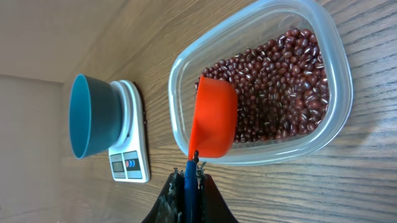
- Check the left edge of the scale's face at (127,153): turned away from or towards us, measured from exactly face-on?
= away from us
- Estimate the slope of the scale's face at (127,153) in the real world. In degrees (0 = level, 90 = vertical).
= 6 degrees
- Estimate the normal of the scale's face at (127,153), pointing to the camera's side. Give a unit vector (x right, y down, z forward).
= [-0.69, 0.06, -0.72]
